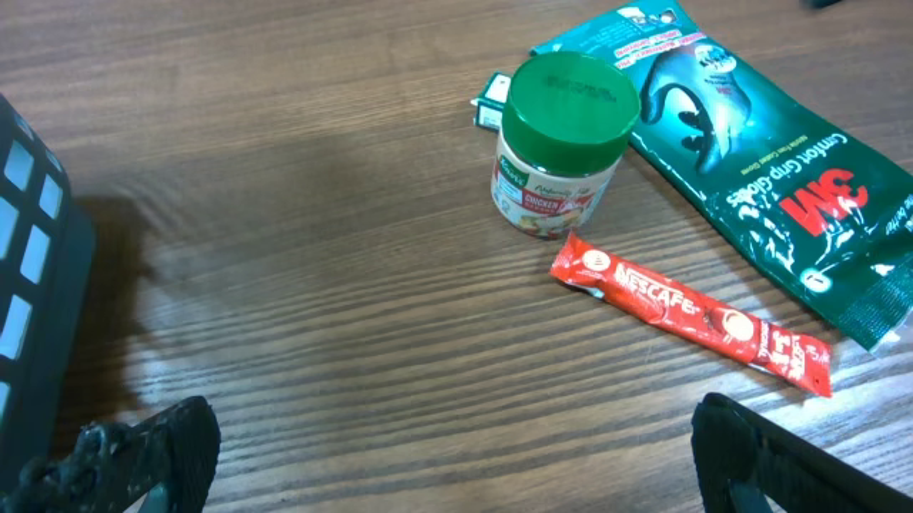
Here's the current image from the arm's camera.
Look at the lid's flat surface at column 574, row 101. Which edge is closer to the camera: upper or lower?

Lower.

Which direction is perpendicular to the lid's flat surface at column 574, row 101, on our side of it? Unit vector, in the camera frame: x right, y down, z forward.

x=0.01, y=-0.46, z=-0.89

